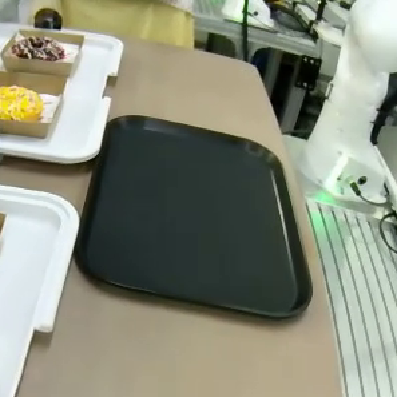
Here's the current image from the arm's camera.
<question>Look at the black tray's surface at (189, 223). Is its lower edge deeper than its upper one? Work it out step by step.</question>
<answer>Normal (right, down, forward): (0.27, -0.77, -0.58)
Result: nope</answer>
